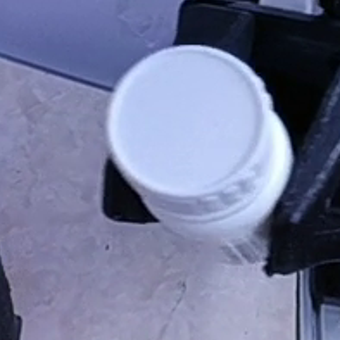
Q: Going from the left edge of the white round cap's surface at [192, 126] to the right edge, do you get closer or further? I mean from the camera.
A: closer
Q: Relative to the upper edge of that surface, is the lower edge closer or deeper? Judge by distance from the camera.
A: closer
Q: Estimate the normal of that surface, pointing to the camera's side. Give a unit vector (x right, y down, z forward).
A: [-0.19, -0.22, -0.96]
